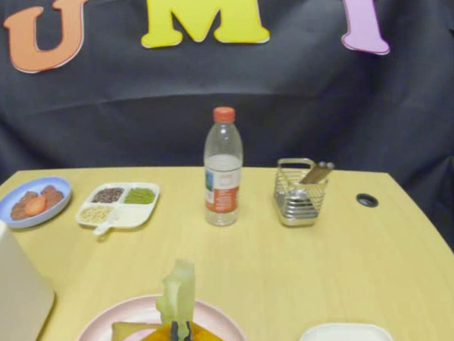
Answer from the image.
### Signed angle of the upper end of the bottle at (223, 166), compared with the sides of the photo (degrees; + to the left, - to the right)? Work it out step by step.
Ends: upper (223, 106); lower (220, 225)
Result: -1

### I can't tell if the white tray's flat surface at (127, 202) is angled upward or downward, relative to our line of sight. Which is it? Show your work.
Normal (right, down, forward): [0.01, -0.87, -0.50]
Result: Upward.

